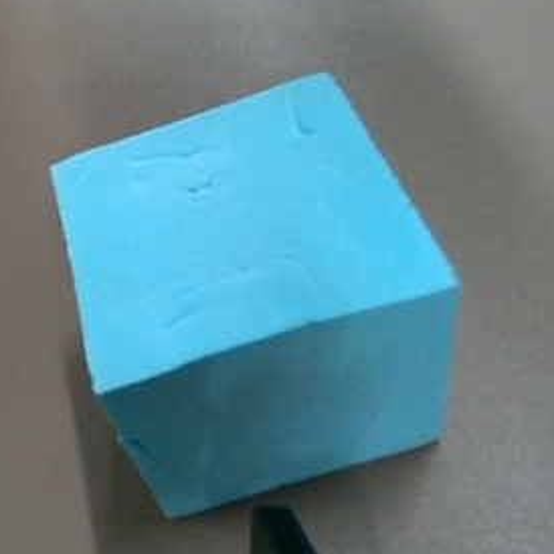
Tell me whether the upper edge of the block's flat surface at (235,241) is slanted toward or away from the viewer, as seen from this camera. Away.
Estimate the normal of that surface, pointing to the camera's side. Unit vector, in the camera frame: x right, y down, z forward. [-0.07, -0.58, -0.81]
